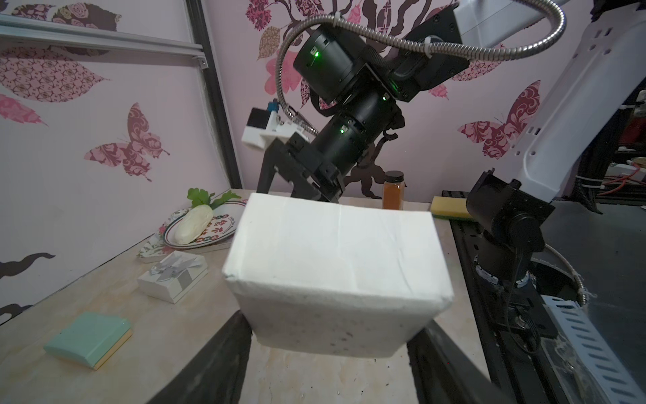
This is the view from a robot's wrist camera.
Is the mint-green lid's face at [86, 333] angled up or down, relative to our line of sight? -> Up.
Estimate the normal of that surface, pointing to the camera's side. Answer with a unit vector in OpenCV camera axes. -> (-0.04, -0.87, -0.49)
